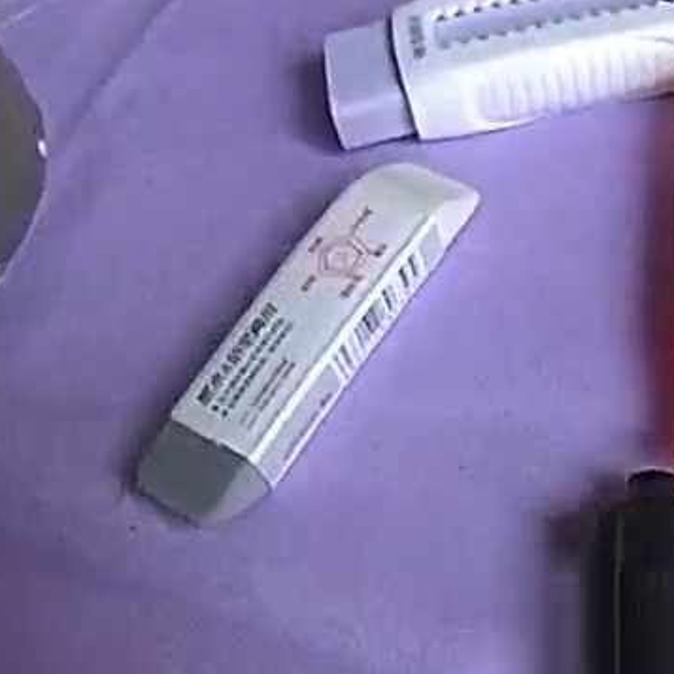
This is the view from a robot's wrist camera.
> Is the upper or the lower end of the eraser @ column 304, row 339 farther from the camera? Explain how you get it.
Ends: upper column 443, row 165; lower column 175, row 520
Axis, lower to upper (right, down, forward): x=0.58, y=-0.77, z=0.28
Result: Upper
